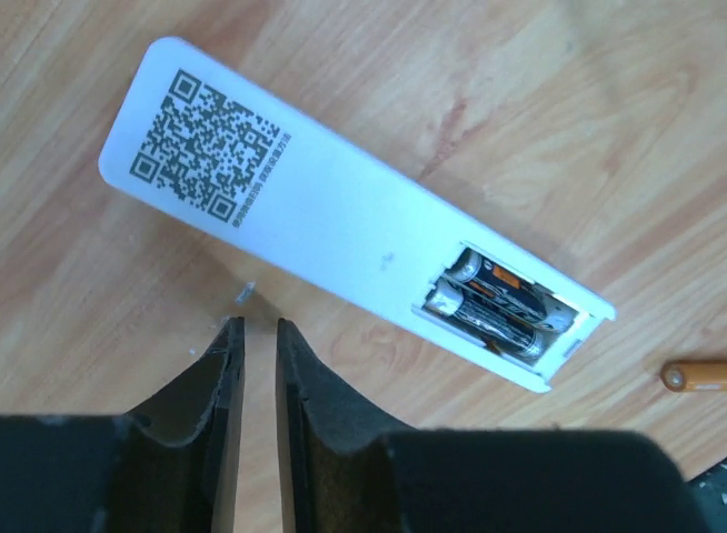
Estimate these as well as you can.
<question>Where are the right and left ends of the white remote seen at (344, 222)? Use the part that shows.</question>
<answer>(585, 360) and (124, 97)</answer>
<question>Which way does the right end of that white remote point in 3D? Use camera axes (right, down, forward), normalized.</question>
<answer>[0.77, 0.43, 0.48]</answer>
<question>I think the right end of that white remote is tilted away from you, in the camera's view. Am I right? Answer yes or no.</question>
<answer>yes</answer>
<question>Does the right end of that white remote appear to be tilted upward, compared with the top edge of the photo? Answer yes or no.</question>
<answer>no</answer>
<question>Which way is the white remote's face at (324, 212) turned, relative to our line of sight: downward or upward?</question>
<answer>down</answer>
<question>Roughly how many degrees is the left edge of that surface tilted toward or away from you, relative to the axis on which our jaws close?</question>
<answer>toward by 6°</answer>
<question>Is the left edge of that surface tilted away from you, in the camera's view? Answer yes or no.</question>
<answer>no</answer>
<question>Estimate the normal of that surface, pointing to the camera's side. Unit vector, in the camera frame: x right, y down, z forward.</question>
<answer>[0.29, 0.43, -0.86]</answer>
